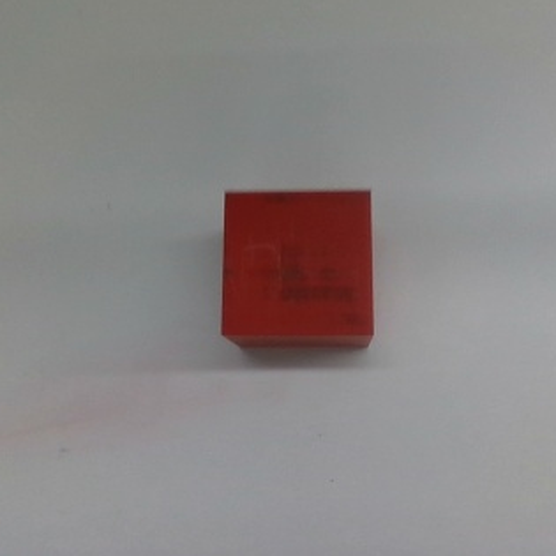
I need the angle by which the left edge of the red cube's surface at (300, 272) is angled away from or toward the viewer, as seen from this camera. 4° away
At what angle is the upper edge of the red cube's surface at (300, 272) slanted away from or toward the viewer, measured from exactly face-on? 11° away
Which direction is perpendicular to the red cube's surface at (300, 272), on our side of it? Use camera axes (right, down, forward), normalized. (-0.09, -0.18, -0.98)
